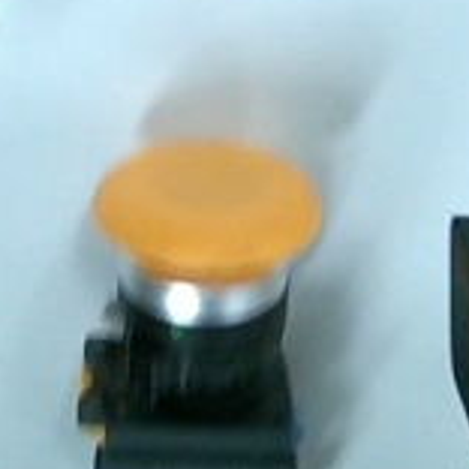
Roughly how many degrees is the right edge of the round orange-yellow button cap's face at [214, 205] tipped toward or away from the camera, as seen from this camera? Away from the camera by 2 degrees
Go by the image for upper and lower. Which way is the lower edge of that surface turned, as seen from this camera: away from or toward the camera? Toward the camera
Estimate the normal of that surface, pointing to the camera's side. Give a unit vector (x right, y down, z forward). x=0.03, y=-0.67, z=-0.75
